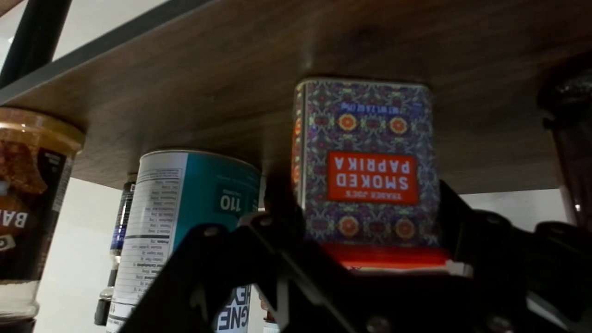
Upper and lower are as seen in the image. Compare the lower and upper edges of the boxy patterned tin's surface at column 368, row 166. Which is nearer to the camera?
the lower edge

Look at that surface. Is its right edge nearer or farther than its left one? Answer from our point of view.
farther

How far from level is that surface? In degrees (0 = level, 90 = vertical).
89°

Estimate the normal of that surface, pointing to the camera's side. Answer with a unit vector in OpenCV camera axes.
x=0.09, y=-0.29, z=-0.95

